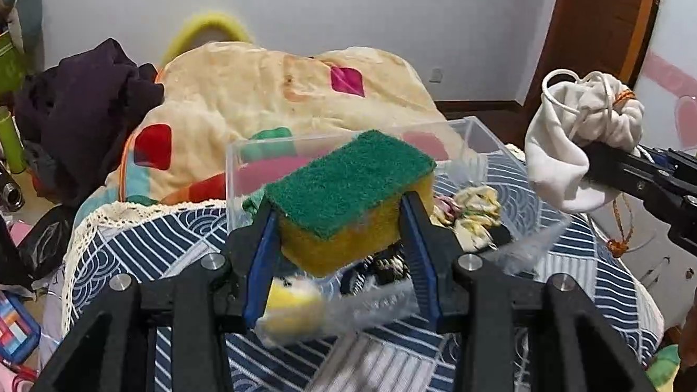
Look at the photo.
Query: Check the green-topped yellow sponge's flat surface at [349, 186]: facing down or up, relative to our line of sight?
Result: Up
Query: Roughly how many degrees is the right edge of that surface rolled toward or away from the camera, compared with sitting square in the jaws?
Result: 0°
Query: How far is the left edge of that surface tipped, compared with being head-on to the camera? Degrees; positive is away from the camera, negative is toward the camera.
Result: -2
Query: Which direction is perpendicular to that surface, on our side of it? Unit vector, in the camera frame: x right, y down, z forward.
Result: x=0.03, y=-0.67, z=-0.74
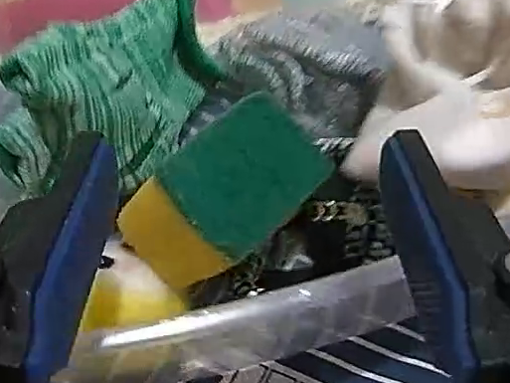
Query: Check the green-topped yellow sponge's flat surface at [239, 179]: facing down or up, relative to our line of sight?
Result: Up
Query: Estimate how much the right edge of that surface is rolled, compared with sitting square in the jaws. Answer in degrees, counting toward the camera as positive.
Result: -23
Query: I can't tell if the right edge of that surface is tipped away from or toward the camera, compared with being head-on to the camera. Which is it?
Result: Away from the camera
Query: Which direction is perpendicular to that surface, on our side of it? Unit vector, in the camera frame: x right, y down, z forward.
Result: x=0.40, y=-0.39, z=-0.83
